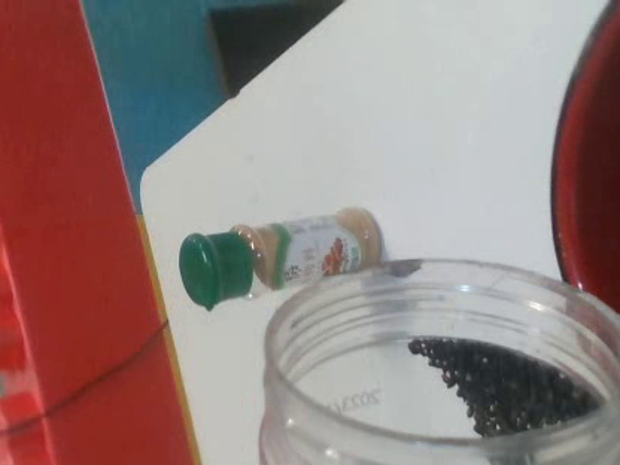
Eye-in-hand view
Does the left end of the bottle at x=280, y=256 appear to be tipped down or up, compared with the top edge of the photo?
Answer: Down
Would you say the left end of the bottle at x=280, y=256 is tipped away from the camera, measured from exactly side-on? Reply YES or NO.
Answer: NO
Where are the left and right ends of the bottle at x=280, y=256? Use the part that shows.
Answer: x=181, y=274 and x=381, y=237
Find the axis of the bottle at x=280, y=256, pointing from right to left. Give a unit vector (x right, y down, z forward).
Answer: (-0.85, 0.14, -0.50)
